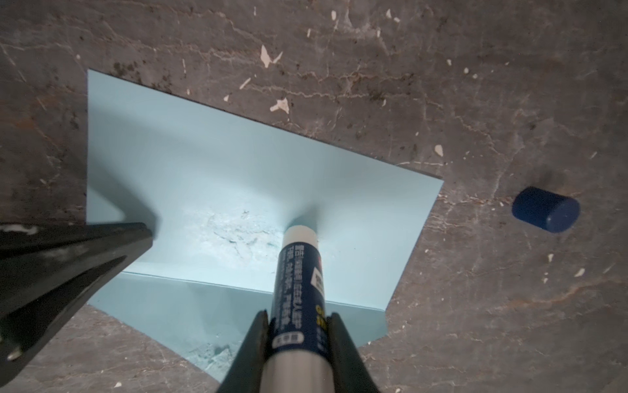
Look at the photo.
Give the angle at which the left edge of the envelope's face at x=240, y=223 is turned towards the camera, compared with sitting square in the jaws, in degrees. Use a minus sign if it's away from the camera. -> 7
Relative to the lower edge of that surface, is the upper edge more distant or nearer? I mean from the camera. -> nearer
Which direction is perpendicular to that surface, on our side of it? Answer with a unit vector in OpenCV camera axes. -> [0.19, 0.31, -0.93]
